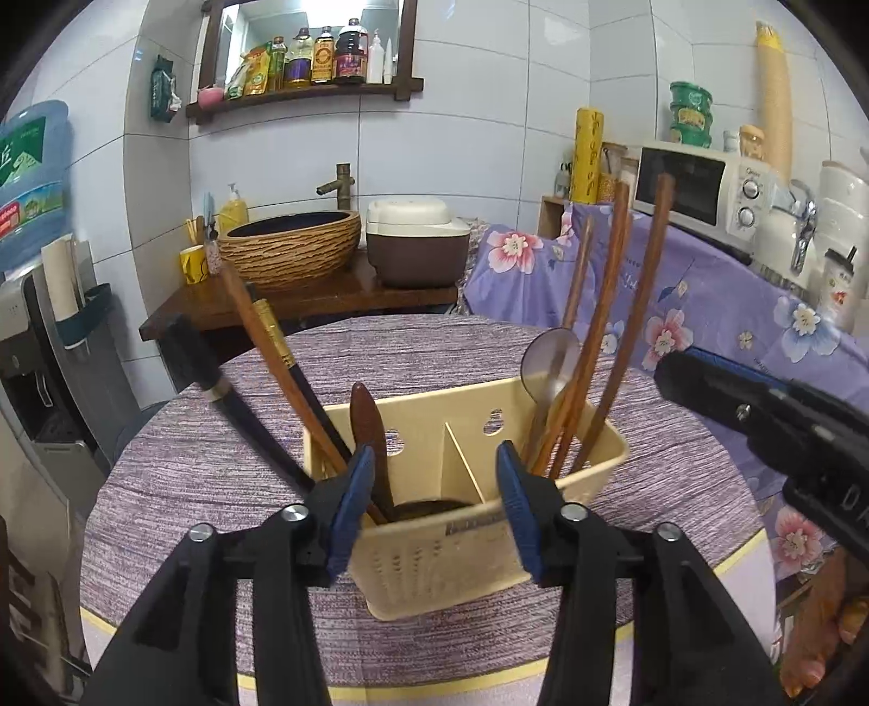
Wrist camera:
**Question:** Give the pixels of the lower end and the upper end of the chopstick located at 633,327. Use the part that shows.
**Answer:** 572,474 and 667,173

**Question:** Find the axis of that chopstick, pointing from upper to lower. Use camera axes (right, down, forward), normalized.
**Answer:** [-0.18, 0.92, 0.35]

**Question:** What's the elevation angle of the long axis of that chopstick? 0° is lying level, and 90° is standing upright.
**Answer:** 76°.

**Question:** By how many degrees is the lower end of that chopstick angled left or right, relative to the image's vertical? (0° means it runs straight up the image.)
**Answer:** Left by 17°.

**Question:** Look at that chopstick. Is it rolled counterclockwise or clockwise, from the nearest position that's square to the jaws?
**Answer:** Clockwise.

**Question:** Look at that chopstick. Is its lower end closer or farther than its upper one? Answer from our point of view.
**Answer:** Farther.

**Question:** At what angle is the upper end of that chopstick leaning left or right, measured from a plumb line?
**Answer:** 0°.

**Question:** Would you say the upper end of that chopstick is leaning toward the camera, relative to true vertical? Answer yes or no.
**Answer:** No.

